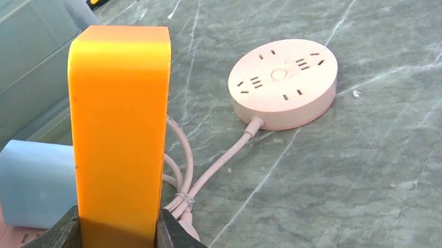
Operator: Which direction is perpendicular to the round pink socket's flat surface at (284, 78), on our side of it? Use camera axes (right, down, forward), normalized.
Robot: x=-0.20, y=-0.61, z=-0.77
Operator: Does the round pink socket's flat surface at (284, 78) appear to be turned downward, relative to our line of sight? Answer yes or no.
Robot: No.
